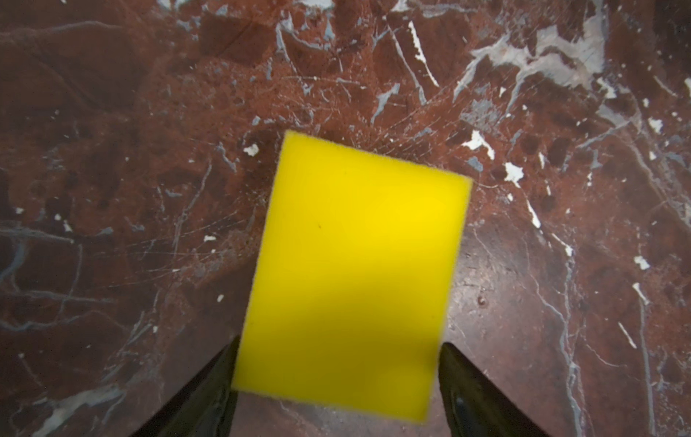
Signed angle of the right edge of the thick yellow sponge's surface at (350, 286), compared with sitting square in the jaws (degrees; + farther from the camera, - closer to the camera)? 3
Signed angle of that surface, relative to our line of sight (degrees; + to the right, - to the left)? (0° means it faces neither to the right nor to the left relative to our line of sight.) 6
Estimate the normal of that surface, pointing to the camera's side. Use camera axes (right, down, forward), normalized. (0.09, -0.03, -1.00)
